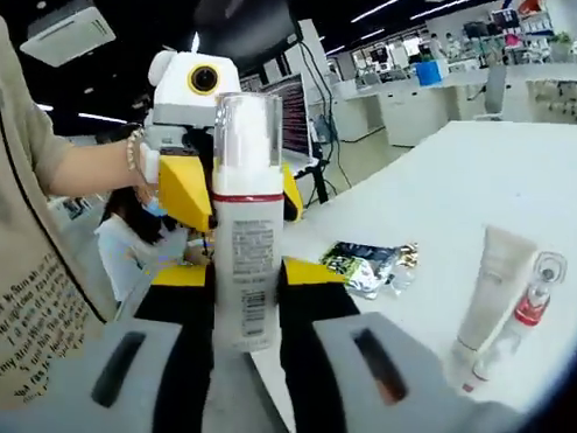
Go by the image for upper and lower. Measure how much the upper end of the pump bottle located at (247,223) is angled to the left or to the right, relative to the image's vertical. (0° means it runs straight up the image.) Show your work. Ends: upper (249,92); lower (244,351)
Result: to the right by 1°
